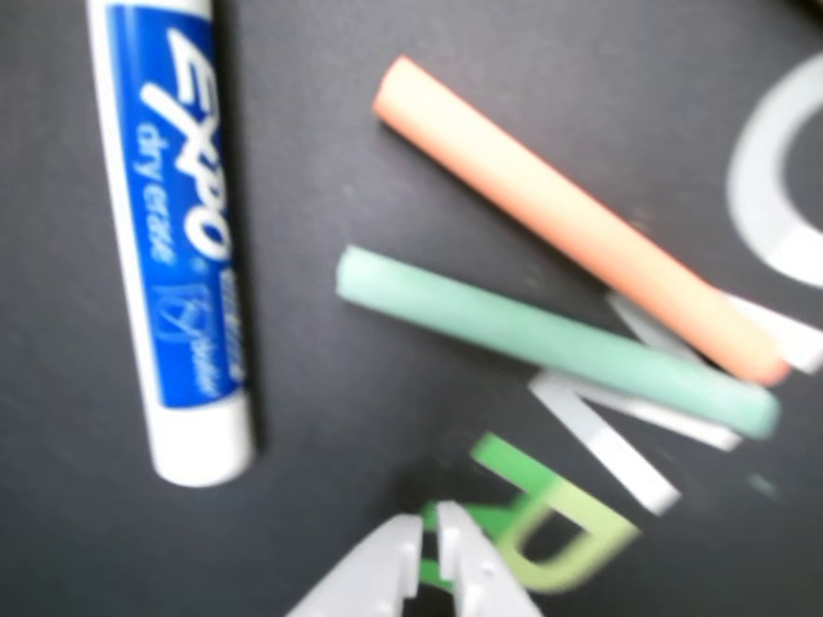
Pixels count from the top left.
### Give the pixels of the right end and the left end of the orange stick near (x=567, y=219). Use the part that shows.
(x=780, y=378) and (x=382, y=81)

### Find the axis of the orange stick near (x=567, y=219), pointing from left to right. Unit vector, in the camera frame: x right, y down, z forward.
[0.82, 0.56, 0.11]

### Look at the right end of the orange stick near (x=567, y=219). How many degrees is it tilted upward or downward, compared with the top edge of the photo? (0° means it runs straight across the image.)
down by 37°

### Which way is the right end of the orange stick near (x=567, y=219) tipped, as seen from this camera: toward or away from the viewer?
away

